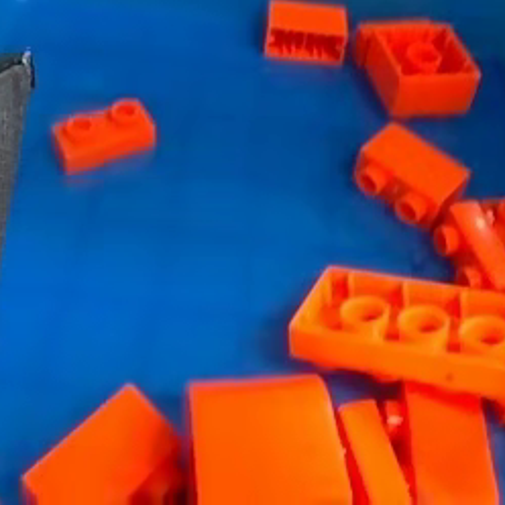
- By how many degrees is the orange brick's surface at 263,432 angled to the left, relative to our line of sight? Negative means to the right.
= -8
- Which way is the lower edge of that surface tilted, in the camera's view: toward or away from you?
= toward
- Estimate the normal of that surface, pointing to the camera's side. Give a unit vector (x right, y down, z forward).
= x=0.12, y=-0.63, z=-0.76
